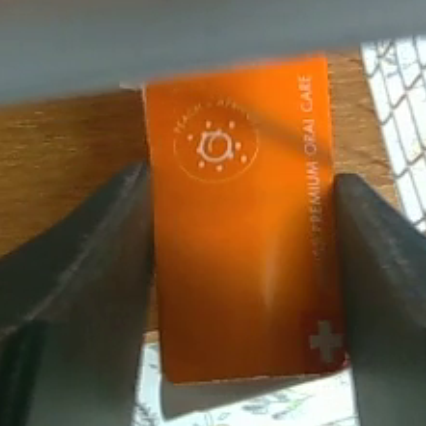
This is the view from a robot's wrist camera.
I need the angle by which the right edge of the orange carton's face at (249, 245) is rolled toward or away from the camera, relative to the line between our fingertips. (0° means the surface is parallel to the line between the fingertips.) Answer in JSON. {"direction": "away", "degrees": 1}
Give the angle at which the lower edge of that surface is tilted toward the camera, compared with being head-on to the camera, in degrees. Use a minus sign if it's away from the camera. 3
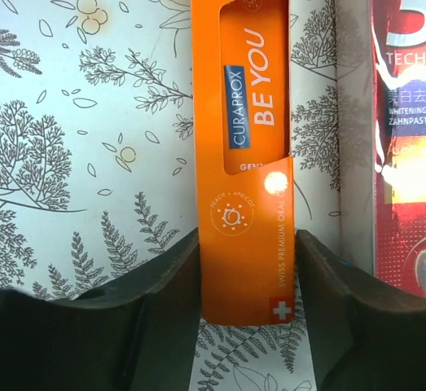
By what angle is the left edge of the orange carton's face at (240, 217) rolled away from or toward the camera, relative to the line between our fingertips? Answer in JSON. {"direction": "toward", "degrees": 3}
